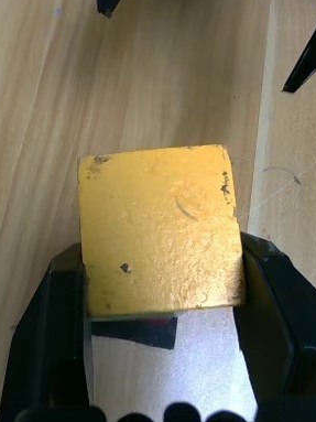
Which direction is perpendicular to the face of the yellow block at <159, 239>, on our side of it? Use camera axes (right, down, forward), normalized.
(0.03, -0.24, -0.97)
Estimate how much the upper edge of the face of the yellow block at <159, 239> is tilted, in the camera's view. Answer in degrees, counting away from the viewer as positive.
10
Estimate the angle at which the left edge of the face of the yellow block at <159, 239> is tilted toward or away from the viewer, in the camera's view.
Toward by 2 deg
